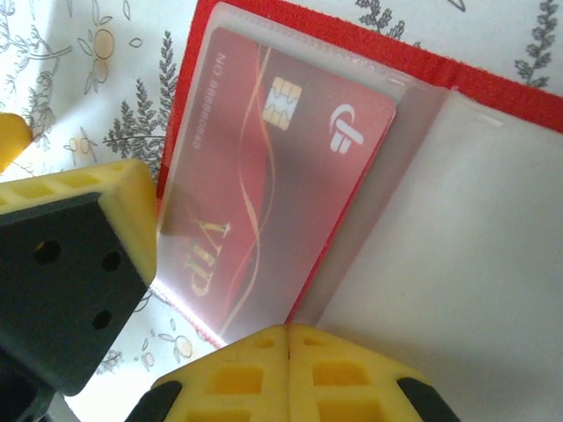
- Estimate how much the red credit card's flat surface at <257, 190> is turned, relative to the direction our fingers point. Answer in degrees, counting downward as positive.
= -14
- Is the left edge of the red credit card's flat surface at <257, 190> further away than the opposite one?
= yes
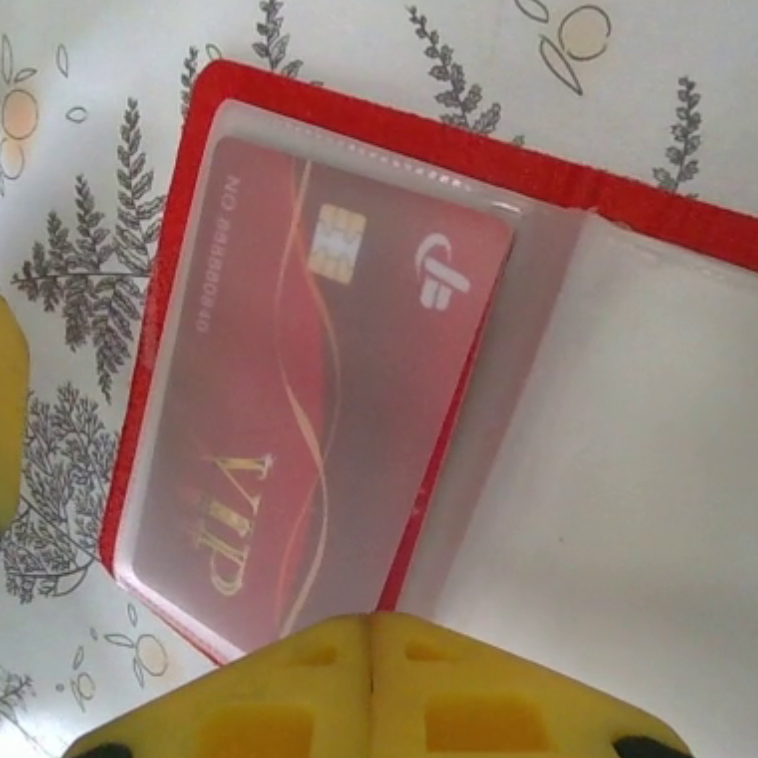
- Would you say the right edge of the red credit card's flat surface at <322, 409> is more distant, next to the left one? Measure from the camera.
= no
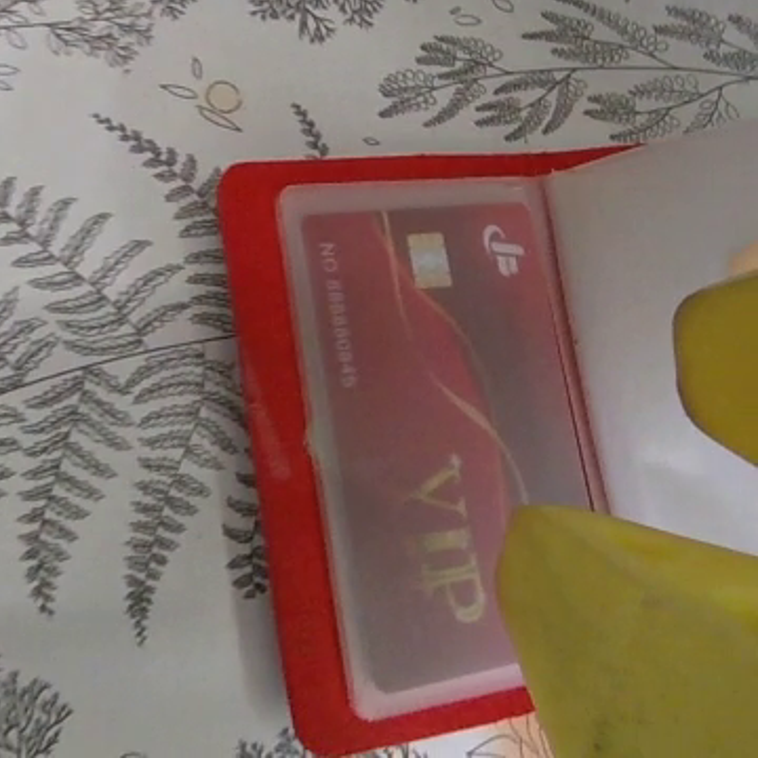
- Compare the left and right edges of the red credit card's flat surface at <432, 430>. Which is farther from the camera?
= right
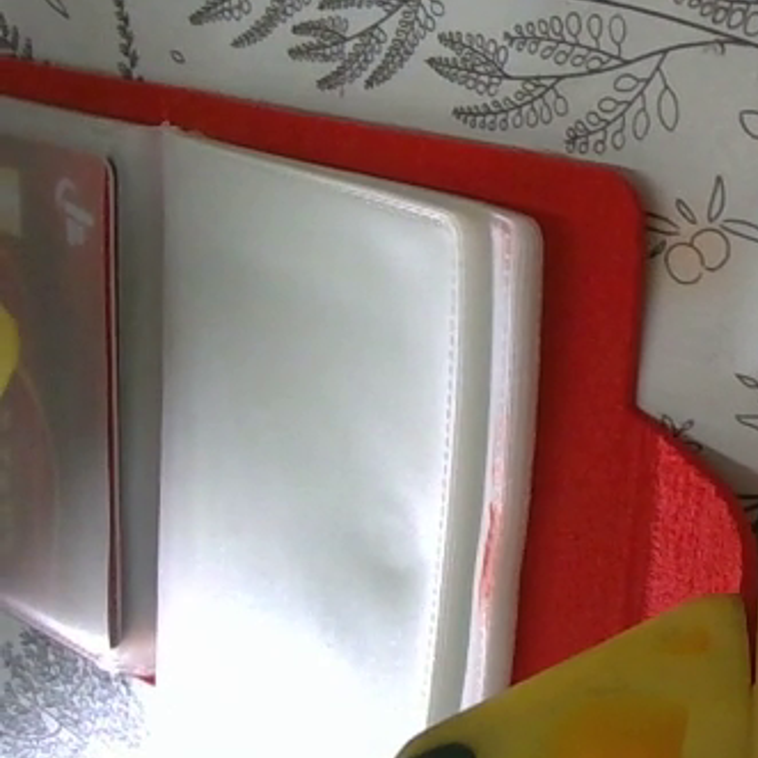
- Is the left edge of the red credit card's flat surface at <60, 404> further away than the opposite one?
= yes
